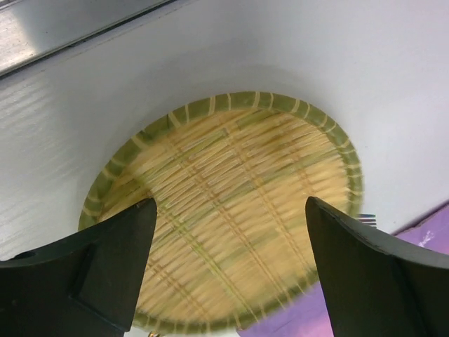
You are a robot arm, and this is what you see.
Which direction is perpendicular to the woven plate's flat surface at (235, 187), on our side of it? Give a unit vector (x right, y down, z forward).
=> (0.32, 0.47, -0.82)
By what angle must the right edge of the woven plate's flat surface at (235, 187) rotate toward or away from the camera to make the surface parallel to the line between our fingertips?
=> Turn it 20° toward the camera
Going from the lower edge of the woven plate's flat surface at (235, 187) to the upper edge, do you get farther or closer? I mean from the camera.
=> Closer
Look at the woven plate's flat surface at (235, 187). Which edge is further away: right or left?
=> The right edge
